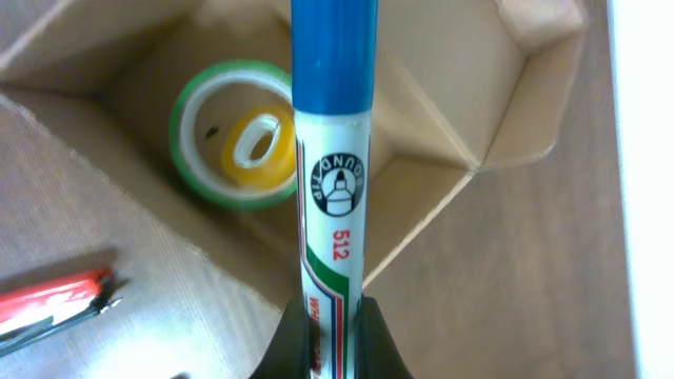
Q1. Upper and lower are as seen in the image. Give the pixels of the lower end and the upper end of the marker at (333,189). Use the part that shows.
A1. (334,378) and (331,0)

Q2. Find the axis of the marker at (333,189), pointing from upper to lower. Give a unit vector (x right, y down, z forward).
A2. x=0.00, y=0.94, z=0.34

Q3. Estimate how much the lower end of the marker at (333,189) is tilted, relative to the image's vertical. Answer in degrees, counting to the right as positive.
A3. 0

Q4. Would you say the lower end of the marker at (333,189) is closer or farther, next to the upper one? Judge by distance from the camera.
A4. farther

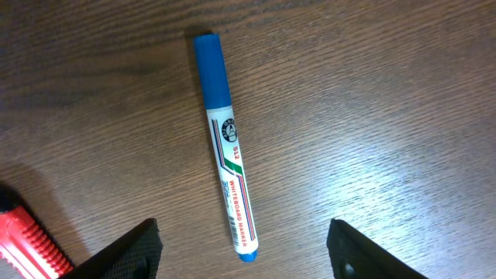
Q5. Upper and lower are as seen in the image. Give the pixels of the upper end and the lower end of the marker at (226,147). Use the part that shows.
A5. (203,35) and (250,261)

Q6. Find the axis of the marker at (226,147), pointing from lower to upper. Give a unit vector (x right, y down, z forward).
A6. x=-0.18, y=-0.96, z=-0.22

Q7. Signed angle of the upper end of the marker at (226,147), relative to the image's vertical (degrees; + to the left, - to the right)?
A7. 12

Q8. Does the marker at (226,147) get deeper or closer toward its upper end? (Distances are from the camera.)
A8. closer

